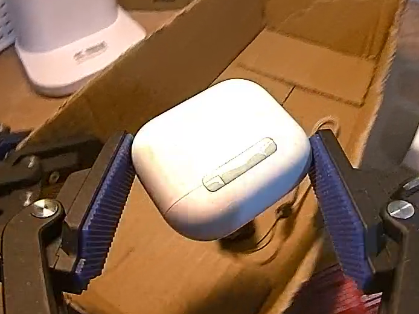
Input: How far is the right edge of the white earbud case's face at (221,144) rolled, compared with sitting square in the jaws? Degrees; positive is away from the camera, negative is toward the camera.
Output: -1
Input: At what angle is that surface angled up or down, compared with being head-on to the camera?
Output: 29° up
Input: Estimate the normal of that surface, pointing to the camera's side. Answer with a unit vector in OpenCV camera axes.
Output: [-0.04, -0.46, -0.89]
